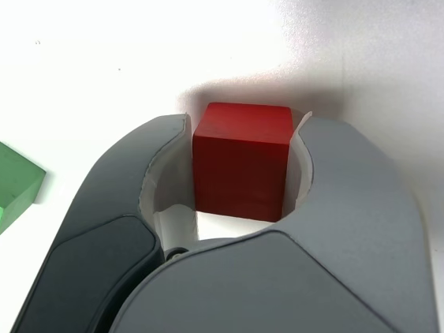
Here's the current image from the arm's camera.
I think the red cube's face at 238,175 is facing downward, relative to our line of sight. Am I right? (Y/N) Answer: Y
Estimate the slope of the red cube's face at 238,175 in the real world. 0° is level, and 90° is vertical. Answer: 6°.
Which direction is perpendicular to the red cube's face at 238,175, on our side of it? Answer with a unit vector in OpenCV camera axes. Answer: x=-0.13, y=0.45, z=-0.88
